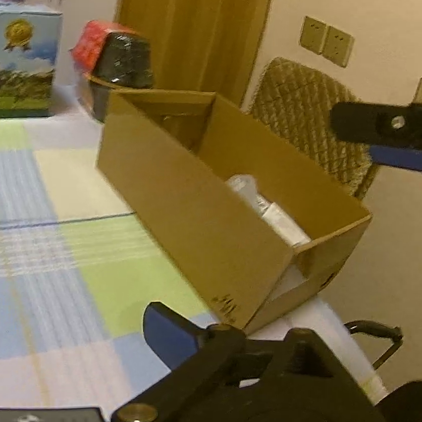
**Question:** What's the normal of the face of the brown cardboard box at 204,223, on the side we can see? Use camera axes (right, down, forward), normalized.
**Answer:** (-0.70, 0.16, -0.69)

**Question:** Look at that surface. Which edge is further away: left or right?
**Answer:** left

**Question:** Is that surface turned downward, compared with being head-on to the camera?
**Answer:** yes

